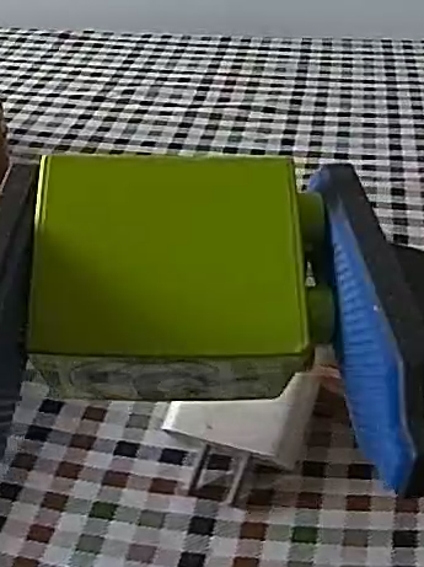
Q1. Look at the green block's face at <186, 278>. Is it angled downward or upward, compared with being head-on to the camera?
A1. Upward.

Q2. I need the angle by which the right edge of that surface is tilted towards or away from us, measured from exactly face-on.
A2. 0 deg.

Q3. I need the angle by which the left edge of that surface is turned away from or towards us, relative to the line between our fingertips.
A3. 1 deg away from us.

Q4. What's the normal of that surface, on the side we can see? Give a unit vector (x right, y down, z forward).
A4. (0.02, -0.29, -0.96)

